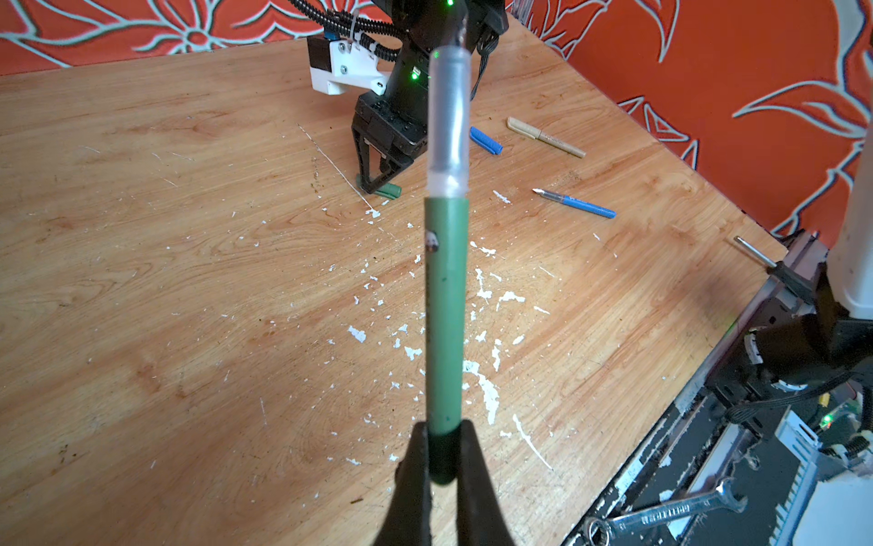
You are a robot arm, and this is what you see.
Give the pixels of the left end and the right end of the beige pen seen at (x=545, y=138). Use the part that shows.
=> (x=506, y=121) and (x=585, y=155)
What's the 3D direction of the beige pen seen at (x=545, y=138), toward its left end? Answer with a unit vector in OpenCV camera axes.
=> x=-0.92, y=-0.38, z=0.01
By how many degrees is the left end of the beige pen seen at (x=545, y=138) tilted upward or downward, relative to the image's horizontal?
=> Up by 24 deg.
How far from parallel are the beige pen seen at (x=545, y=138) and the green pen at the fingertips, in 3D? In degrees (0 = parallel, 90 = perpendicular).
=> 68 deg.
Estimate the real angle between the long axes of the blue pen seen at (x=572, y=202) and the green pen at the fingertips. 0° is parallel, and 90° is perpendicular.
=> 74 deg.
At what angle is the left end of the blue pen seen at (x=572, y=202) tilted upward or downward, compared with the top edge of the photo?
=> Up by 18 deg.
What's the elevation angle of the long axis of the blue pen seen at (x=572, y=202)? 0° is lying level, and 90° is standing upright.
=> 2 deg.
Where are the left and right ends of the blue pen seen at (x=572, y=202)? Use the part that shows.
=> (x=532, y=189) and (x=615, y=216)
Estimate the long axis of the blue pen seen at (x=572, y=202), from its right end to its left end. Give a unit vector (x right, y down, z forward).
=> x=-0.96, y=-0.28, z=0.01
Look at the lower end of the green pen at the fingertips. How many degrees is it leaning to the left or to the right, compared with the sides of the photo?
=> Left by 1 deg.
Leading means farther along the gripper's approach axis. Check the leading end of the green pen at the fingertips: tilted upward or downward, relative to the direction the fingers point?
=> Up.
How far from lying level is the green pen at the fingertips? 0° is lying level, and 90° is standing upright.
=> 38 deg.
